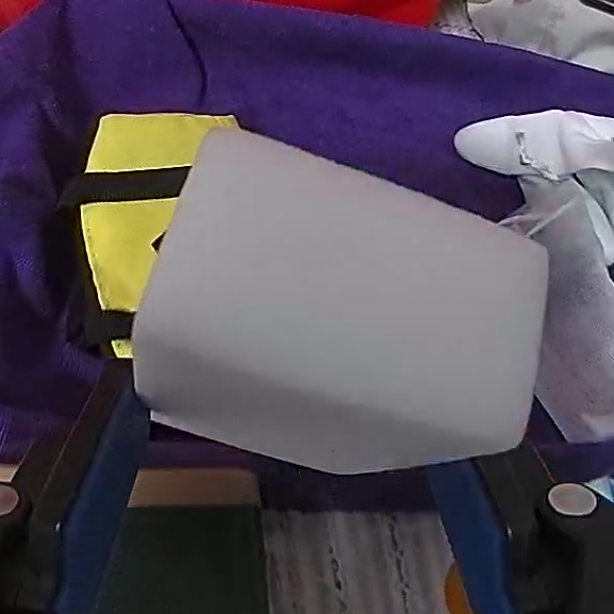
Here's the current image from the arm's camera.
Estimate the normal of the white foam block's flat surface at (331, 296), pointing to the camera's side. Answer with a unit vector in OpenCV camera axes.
[0.25, -0.28, -0.93]
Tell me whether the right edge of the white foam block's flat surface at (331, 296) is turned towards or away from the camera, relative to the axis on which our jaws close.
Away
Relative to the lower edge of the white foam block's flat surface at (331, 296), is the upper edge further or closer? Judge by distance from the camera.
Further
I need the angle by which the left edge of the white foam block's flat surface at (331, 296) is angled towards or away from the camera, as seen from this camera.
Towards by 17 deg
